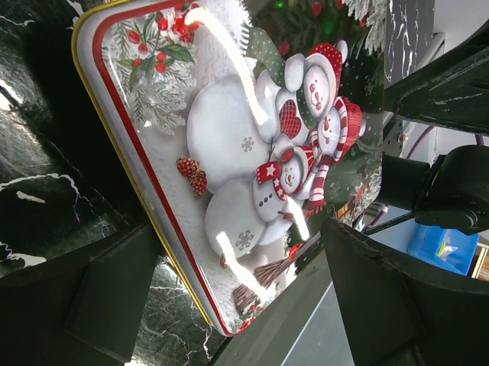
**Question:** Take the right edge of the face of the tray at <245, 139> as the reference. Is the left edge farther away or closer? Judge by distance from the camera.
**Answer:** closer

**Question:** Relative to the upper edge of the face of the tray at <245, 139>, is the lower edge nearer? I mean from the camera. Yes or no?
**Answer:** no

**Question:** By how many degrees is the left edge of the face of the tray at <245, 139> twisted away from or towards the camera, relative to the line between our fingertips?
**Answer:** towards the camera by 39 deg

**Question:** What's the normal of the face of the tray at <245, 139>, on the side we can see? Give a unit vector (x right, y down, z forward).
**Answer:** x=0.62, y=0.25, z=-0.74

